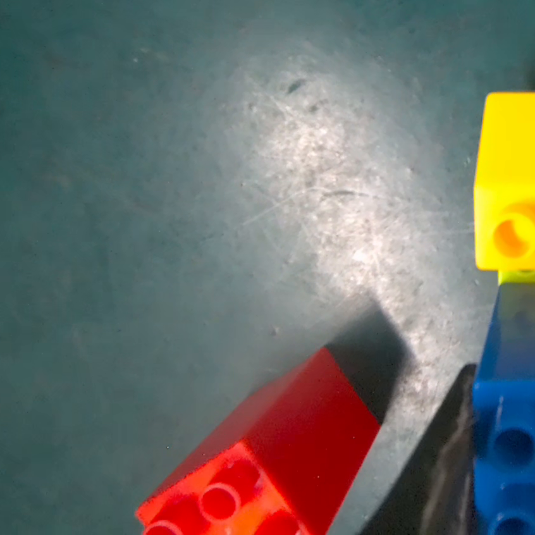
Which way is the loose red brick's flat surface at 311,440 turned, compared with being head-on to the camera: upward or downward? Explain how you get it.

Normal (right, down, forward): [0.65, -0.47, -0.59]
Result: Up

